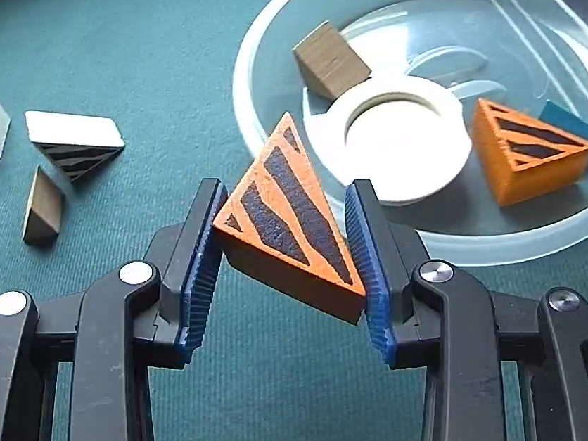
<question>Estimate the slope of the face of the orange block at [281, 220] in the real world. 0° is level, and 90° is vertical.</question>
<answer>10°</answer>
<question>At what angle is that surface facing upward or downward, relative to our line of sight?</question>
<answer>Up by 30°</answer>
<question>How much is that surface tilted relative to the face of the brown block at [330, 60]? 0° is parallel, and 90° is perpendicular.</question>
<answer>34°</answer>
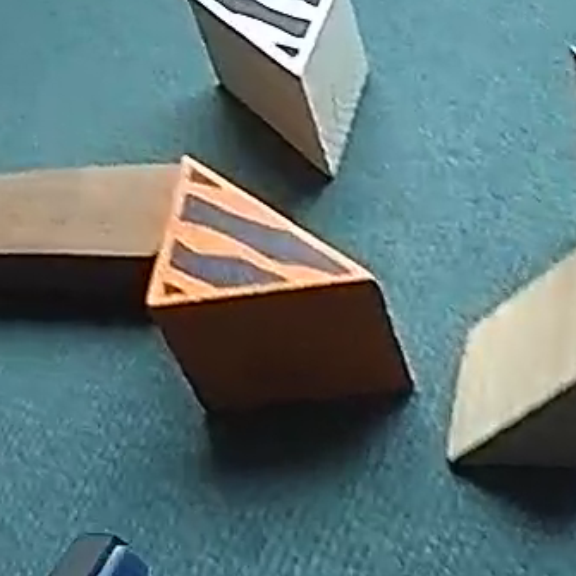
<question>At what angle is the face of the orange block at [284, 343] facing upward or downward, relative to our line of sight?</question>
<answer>Down by 48°</answer>
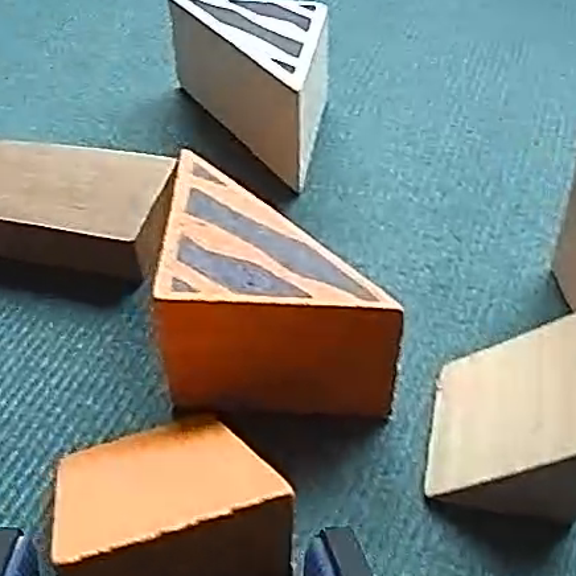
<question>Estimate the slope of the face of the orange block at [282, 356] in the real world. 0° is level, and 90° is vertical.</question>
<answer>87°</answer>
